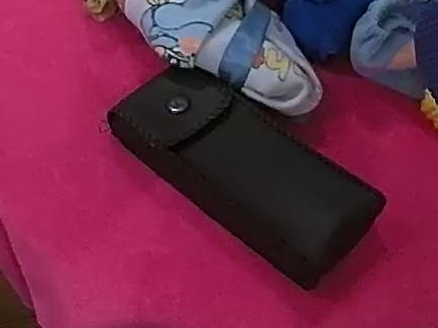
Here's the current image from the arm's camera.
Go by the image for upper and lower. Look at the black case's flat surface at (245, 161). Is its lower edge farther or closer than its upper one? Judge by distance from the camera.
Closer
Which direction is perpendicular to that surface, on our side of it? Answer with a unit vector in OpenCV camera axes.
x=-0.10, y=-0.49, z=-0.86
